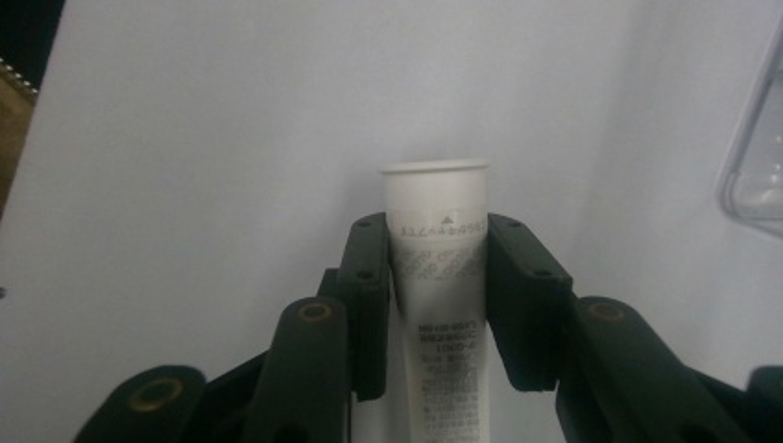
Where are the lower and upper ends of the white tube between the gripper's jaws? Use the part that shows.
column 453, row 442 and column 432, row 161
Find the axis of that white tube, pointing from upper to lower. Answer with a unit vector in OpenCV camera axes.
(0.09, 0.99, 0.10)
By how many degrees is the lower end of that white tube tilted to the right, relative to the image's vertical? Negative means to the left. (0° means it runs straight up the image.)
4
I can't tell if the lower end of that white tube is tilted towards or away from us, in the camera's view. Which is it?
away
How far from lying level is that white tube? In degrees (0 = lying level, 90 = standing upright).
3°
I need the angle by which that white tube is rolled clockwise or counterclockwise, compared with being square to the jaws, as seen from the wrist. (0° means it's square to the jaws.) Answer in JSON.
{"direction": "CCW", "degrees": 6}
